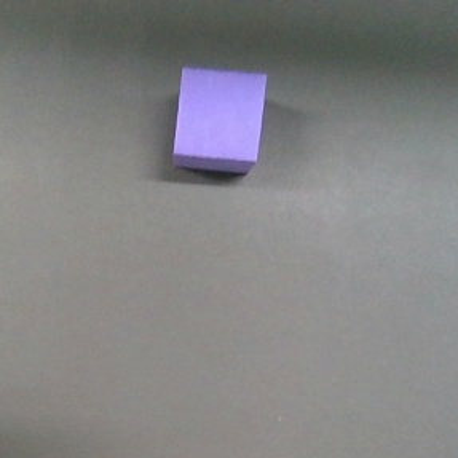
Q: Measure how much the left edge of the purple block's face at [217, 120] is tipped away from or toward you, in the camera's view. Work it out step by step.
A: Normal (right, down, forward): [0.08, -0.06, -1.00]
Result: Toward by 3°
